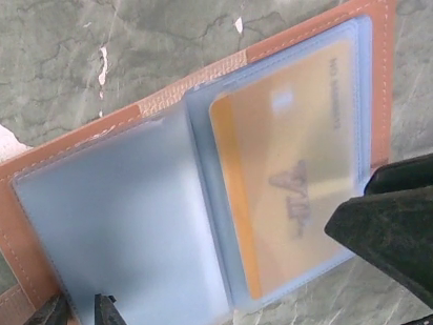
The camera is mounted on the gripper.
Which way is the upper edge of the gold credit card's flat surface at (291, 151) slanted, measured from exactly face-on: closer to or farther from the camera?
Closer
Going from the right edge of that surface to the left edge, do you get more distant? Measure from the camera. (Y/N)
N
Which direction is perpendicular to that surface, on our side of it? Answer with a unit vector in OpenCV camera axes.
[0.53, 0.19, -0.82]
